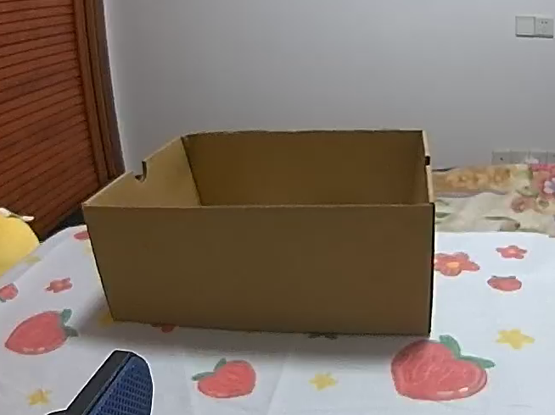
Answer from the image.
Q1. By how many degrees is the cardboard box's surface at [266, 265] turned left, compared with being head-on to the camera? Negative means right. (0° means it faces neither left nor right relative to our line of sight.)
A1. 15

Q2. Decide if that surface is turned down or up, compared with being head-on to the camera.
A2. Down.

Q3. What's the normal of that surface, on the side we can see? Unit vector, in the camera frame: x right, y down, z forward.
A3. (-0.21, 0.42, -0.88)

